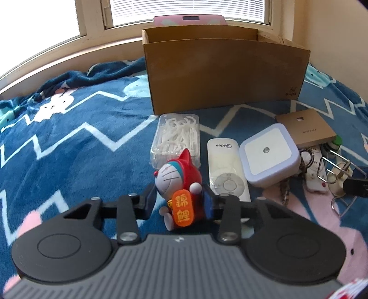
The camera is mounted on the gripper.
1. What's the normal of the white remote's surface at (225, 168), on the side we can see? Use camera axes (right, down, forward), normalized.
(-0.08, -0.73, -0.68)
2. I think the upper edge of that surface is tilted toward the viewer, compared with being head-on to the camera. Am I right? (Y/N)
N
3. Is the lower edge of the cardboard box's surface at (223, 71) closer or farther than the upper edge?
farther
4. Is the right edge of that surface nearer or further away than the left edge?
further away
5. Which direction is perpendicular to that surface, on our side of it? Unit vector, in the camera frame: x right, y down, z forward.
(0.20, 0.73, -0.65)
